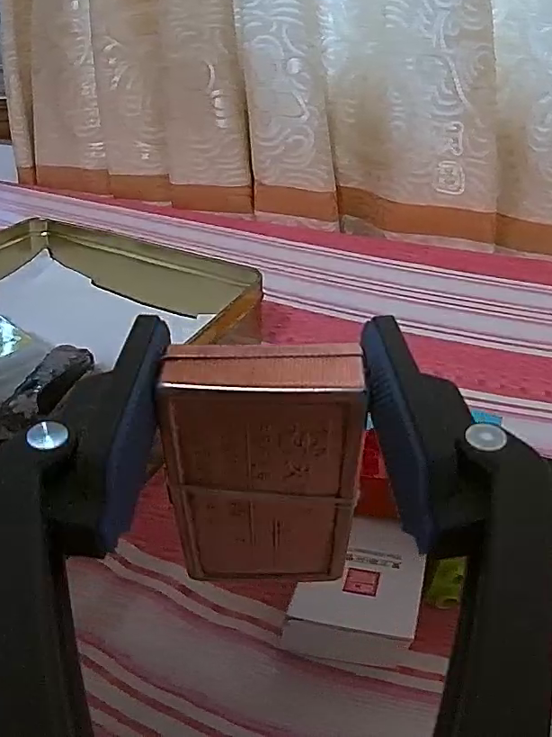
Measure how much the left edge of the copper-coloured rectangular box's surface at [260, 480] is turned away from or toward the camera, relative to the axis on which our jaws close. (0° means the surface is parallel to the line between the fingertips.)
0°
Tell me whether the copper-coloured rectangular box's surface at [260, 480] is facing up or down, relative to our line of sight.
down
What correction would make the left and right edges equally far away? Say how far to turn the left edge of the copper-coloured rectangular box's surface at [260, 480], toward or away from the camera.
0°
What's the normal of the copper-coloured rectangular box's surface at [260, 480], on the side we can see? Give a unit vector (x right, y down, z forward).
(0.03, 0.49, -0.87)
